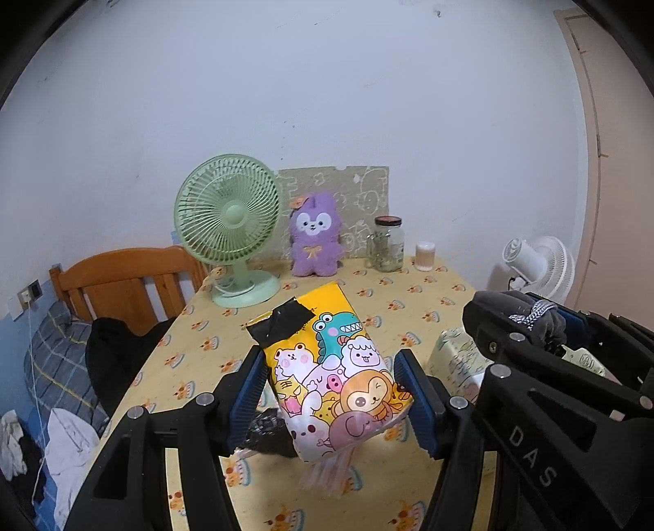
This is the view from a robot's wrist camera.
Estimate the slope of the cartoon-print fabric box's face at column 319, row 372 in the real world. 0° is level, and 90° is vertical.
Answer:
26°.
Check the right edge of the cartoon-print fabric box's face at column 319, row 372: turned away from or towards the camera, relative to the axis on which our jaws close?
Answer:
Towards.
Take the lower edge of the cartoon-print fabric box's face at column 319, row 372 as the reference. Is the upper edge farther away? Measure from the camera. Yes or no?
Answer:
Yes.
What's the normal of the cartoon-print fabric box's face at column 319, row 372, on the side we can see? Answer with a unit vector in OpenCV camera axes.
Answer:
(-0.18, -0.67, -0.72)
